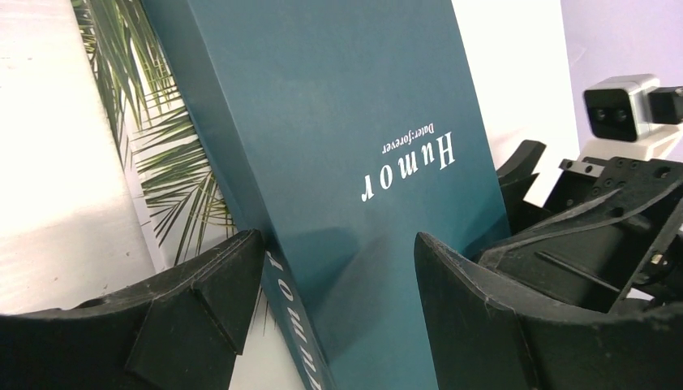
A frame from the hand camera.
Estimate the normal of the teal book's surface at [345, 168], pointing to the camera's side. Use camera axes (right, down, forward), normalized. (0.61, -0.01, -0.79)
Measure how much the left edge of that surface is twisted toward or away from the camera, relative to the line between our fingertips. Toward the camera by 40 deg.
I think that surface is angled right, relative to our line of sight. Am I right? Yes.
